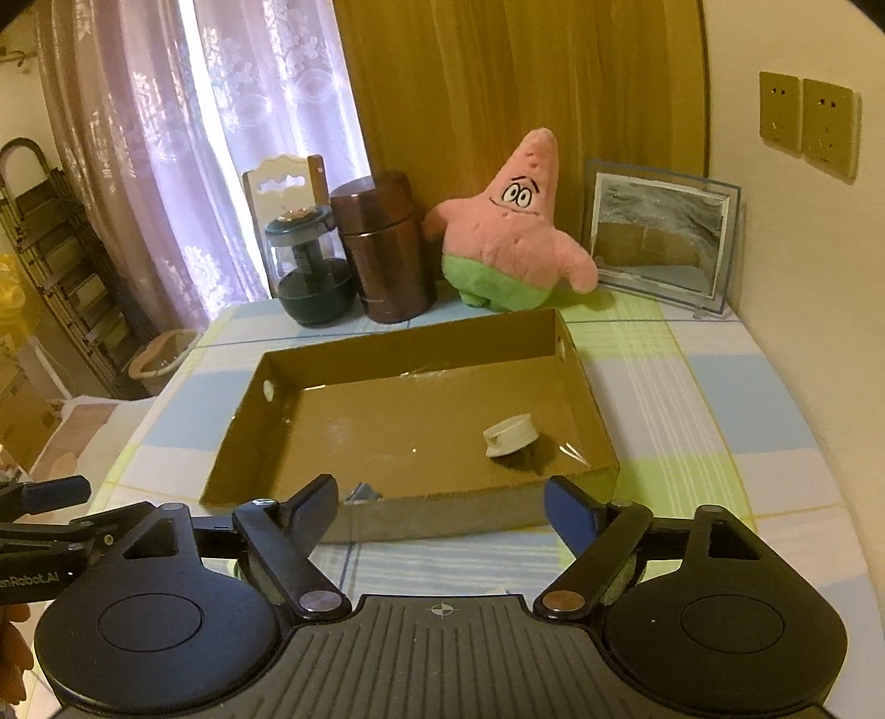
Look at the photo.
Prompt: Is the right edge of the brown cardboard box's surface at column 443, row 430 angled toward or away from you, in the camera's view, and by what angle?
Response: 12 degrees toward me

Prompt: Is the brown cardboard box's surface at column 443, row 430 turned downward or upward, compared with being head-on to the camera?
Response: upward

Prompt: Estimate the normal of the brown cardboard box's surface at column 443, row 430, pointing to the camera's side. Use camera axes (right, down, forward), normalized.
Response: [-0.16, -0.77, -0.62]

